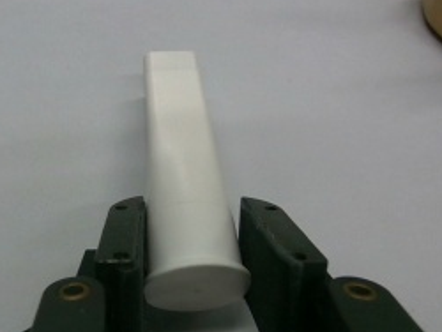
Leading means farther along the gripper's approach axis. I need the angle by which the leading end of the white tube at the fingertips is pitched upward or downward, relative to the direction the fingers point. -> up by 37 degrees
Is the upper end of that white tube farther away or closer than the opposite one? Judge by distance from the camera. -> farther away
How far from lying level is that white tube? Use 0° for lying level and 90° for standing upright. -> 3 degrees
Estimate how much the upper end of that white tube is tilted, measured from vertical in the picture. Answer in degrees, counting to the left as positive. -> 6
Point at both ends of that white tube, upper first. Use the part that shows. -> (172, 49) and (197, 309)
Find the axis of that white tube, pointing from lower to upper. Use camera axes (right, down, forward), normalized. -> x=-0.13, y=-0.76, z=0.64
